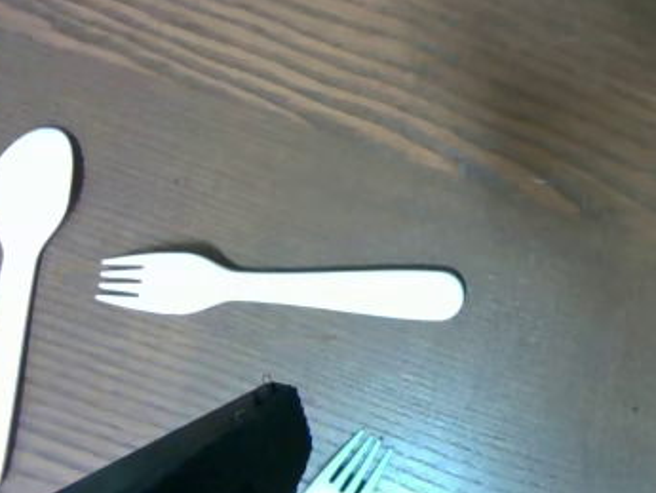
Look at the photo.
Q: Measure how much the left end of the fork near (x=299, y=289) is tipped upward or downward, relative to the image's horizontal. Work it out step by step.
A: Ends: left (x=98, y=281); right (x=463, y=295)
Result: 2° upward.
